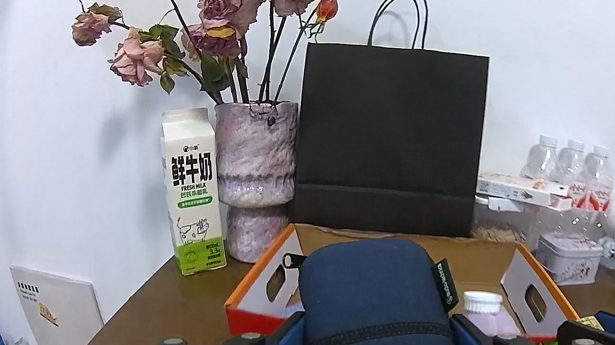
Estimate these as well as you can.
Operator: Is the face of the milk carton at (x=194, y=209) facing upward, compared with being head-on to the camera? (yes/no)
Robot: no
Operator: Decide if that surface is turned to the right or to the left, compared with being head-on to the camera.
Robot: to the right
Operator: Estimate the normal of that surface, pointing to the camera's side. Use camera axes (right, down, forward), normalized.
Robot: [0.47, 0.16, -0.87]
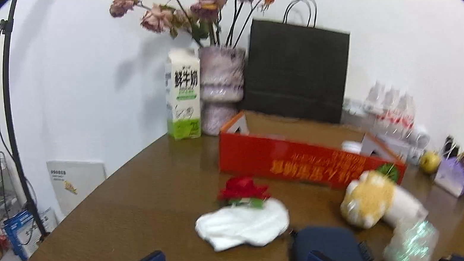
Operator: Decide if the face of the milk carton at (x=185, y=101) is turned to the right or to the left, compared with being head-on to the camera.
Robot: to the right
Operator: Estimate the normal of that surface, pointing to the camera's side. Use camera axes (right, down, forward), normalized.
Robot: [0.50, 0.22, -0.84]
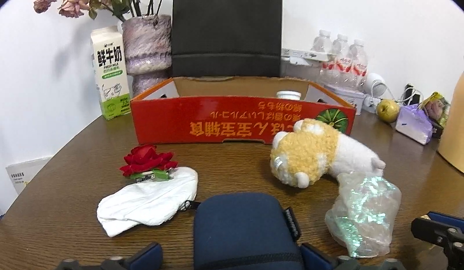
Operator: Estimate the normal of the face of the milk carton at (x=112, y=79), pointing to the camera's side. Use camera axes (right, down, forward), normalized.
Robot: [0.65, 0.29, -0.70]
